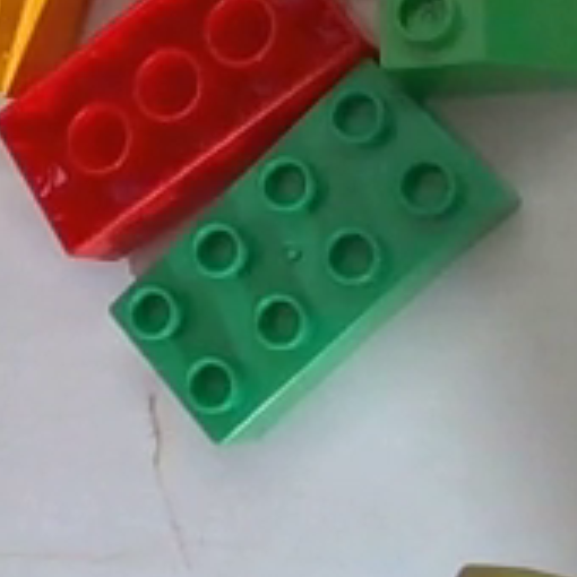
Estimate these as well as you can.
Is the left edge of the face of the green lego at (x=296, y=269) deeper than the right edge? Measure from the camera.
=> Yes.
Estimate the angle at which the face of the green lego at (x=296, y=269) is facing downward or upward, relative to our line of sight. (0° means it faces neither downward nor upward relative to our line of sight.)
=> Up by 3 degrees.
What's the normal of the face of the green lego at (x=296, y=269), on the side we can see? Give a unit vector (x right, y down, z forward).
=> (-0.30, -0.04, -0.95)
